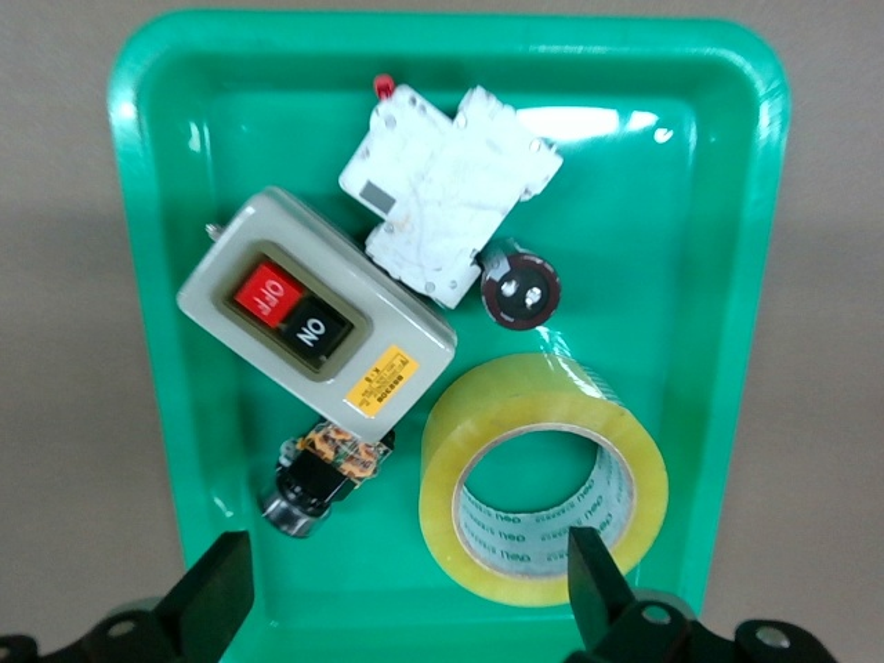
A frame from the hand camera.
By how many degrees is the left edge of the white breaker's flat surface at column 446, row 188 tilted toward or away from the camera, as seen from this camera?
2° toward
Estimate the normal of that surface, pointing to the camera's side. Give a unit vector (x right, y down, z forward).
[0.03, 0.29, -0.96]
